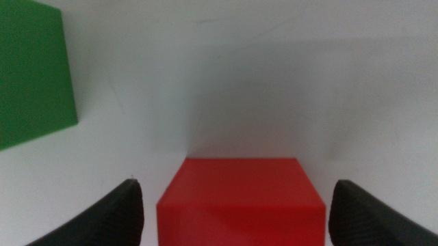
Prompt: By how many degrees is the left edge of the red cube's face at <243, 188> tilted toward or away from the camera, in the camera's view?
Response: toward the camera by 4 degrees

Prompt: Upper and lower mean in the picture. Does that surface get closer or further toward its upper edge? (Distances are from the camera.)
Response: further

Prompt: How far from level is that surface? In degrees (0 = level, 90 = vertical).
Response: 87 degrees

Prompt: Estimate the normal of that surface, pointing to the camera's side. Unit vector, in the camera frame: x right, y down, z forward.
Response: (0.00, -0.98, -0.18)

